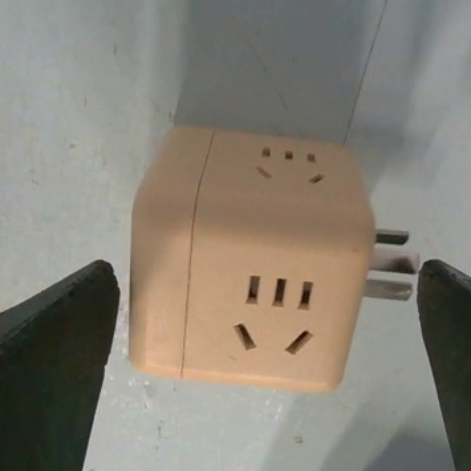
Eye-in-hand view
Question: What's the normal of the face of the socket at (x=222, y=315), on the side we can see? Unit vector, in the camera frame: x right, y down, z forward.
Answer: x=-0.04, y=0.41, z=-0.91

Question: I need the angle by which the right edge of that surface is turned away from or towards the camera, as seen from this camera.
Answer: Towards by 4 degrees

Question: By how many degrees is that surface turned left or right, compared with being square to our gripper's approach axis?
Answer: Right by 1 degree

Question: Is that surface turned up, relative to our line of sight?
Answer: No

